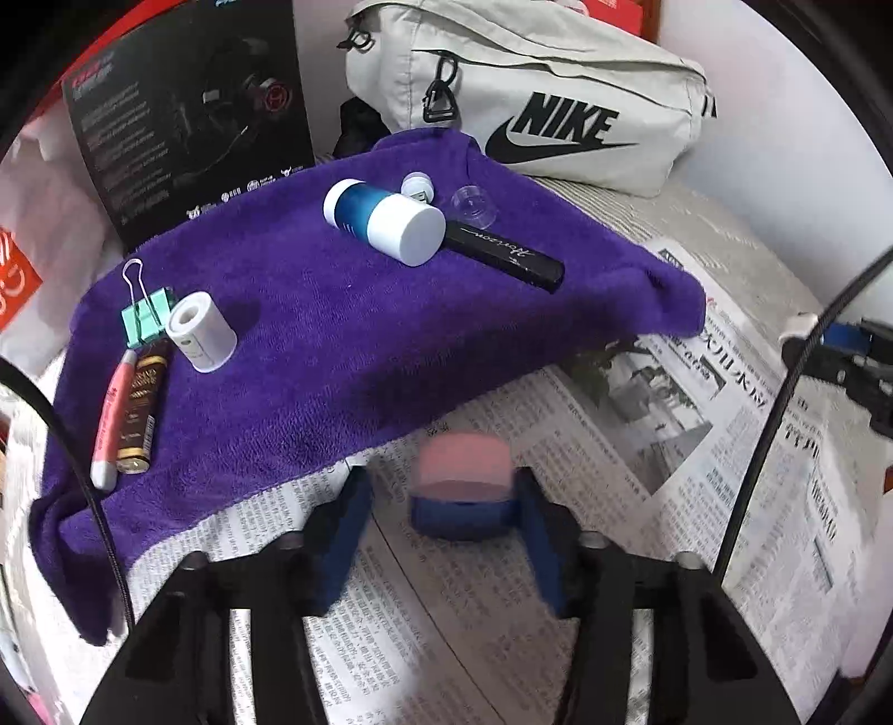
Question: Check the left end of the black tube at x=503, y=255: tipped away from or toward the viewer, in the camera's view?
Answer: Away from the viewer.

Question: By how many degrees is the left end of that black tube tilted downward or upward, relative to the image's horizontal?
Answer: Upward by 22°.

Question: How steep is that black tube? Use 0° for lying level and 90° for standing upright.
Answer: 2°.

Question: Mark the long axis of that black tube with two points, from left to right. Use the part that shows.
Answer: x=442, y=232 and x=562, y=281

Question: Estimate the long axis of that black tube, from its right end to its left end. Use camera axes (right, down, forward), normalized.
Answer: (-0.82, -0.46, 0.33)

